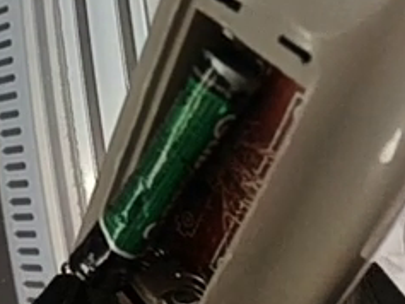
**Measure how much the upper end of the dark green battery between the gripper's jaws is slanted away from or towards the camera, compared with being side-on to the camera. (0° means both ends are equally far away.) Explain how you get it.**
Ends: upper <237, 56>; lower <111, 249>
Axis, lower to upper (right, down, forward): (0.52, -0.78, -0.35)
Result: 23° towards

